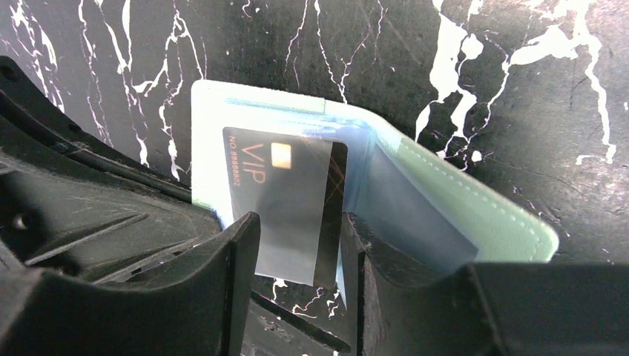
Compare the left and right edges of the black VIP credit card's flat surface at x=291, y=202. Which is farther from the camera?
left
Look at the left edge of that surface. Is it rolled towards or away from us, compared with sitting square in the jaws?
away
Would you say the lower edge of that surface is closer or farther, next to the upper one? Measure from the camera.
farther
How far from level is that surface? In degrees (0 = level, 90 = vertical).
11°
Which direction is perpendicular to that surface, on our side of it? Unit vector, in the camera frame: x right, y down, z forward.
[-0.29, 0.44, -0.85]
